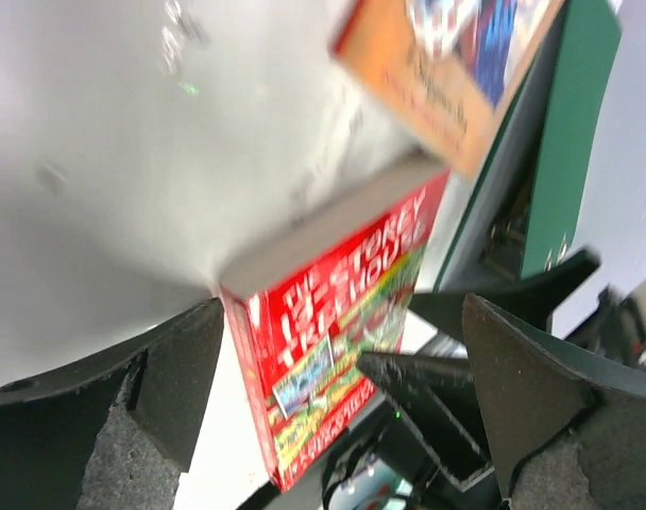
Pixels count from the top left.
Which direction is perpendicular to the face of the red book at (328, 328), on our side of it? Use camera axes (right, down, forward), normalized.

(0.71, 0.47, -0.51)

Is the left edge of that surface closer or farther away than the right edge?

Closer

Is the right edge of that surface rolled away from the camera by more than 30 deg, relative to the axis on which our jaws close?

Yes

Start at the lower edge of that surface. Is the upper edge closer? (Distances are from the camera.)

Yes

